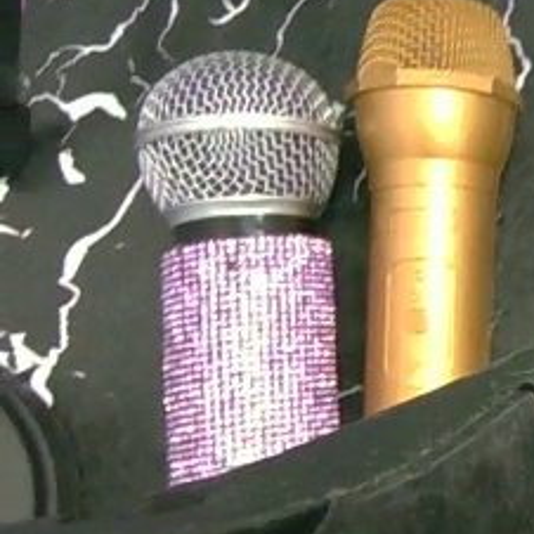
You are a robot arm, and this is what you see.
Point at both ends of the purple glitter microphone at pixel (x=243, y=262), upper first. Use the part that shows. (x=234, y=53) and (x=253, y=472)
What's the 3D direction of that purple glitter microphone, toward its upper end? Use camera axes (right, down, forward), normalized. [-0.06, -0.99, 0.13]
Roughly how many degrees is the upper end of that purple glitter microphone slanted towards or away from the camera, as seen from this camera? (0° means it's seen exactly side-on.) 8 degrees away from the camera
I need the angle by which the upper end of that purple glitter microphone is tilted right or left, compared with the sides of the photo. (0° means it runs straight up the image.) 3 degrees left
